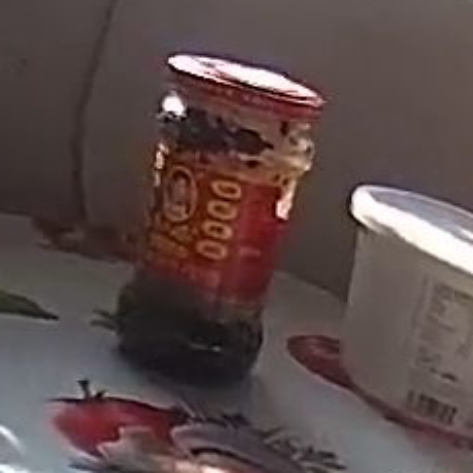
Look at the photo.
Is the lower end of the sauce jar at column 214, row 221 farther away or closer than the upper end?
Farther away
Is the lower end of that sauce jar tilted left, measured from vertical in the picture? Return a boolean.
True
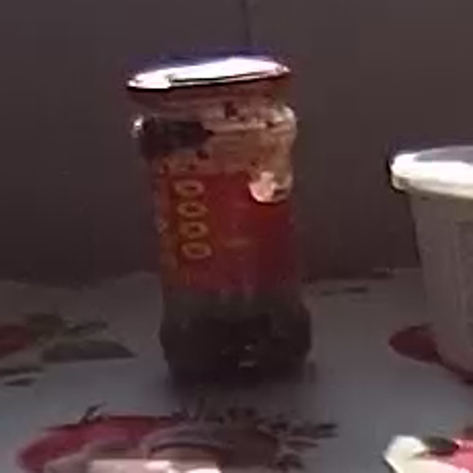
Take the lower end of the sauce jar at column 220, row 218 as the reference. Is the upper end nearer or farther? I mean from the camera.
Nearer
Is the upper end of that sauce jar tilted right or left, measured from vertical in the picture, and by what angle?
Left by 4 deg
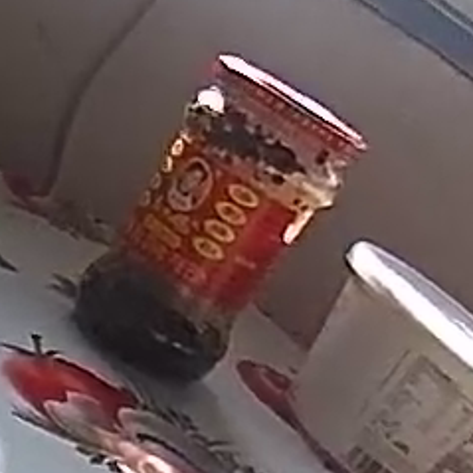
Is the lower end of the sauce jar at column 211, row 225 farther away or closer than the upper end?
Farther away
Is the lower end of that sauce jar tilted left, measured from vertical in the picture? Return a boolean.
True
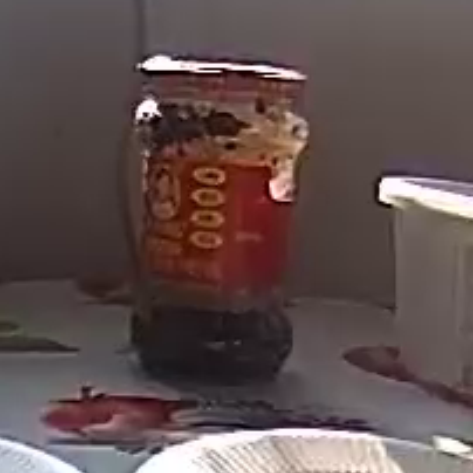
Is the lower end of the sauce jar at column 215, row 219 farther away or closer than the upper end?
Farther away
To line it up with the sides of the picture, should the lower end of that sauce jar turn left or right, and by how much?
Turn it right by 1 deg
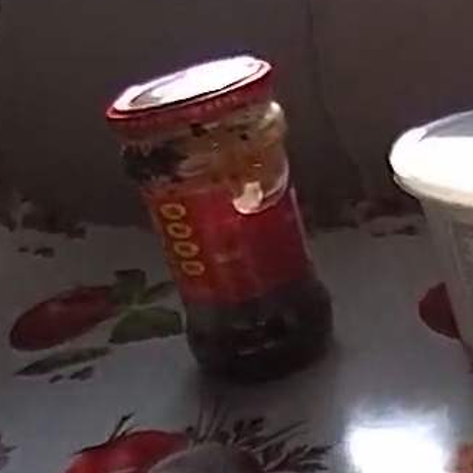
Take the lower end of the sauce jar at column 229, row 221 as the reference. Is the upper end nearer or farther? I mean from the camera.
Nearer
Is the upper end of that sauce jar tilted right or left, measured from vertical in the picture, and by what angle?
Left by 15 deg
